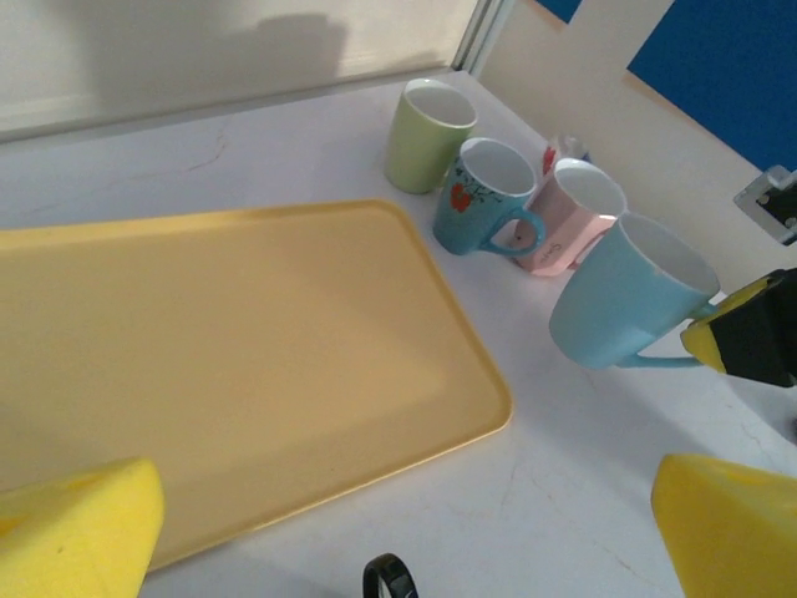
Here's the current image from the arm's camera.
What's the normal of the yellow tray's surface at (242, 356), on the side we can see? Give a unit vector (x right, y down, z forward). (0.31, -0.58, -0.75)
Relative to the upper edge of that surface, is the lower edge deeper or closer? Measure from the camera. closer
